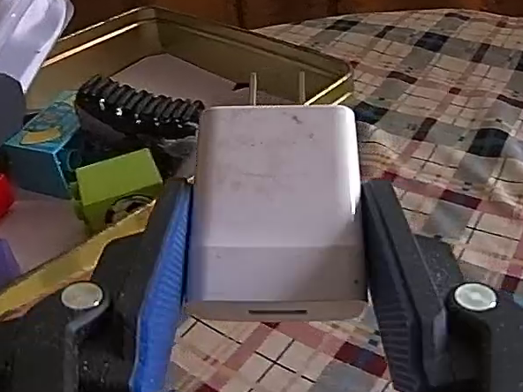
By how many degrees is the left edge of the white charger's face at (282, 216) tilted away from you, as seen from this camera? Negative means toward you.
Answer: -2
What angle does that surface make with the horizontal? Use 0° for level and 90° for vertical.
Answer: 29 deg
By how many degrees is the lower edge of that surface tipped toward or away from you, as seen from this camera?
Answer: Toward by 21 deg
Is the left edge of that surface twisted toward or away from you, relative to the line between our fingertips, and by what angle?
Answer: Toward by 1 deg
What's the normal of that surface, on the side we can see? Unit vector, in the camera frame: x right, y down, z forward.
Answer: [0.00, -0.39, -0.92]
